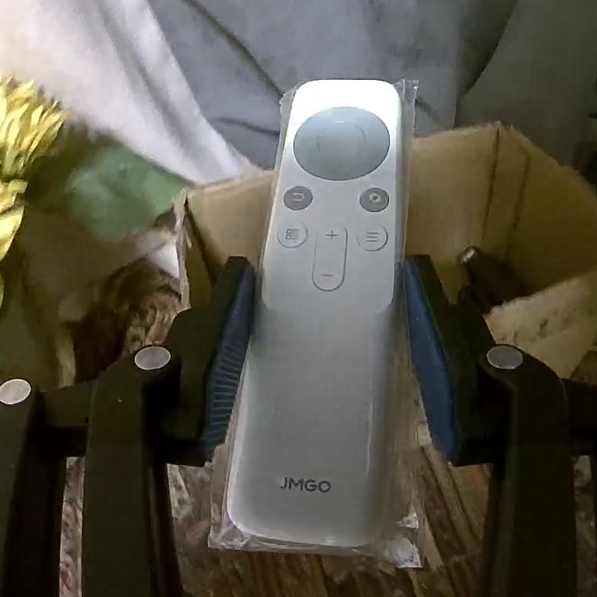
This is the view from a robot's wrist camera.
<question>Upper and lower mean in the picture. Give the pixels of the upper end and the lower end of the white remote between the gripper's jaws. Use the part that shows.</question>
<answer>x=349, y=78 and x=298, y=545</answer>
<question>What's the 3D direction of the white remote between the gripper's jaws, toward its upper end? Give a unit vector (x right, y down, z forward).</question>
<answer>(0.13, -0.93, 0.34)</answer>
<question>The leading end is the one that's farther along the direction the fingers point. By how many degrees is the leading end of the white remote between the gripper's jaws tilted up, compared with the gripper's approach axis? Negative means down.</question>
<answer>36</answer>
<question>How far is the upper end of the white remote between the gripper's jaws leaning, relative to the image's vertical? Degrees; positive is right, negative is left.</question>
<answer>6</answer>
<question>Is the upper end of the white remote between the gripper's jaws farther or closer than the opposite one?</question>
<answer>Farther</answer>
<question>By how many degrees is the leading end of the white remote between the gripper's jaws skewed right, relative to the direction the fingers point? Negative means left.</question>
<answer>7</answer>
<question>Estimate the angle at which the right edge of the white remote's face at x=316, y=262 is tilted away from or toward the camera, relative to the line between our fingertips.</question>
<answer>6 deg toward the camera</answer>
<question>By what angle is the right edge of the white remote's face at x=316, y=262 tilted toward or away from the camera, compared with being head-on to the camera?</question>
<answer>7 deg toward the camera</answer>
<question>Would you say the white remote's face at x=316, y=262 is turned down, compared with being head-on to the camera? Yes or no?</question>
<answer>No</answer>
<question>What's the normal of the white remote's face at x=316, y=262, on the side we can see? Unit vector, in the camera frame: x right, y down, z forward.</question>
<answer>(-0.14, -0.36, -0.92)</answer>
